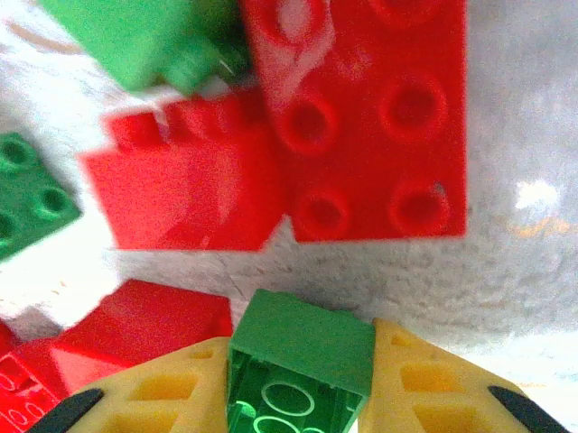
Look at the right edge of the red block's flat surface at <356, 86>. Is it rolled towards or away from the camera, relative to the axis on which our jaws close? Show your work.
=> Normal (right, down, forward): x=-0.22, y=0.40, z=-0.89
Line between the fingertips: x=1.00, y=-0.02, z=-0.01
Result: Towards.
